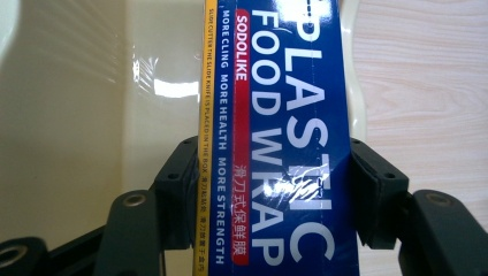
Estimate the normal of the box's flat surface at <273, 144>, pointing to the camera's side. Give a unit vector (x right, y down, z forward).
(0.08, -0.22, -0.97)
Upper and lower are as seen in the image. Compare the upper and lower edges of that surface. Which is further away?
Upper
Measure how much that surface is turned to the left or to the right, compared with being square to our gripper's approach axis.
Right by 5°
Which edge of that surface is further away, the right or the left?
Right
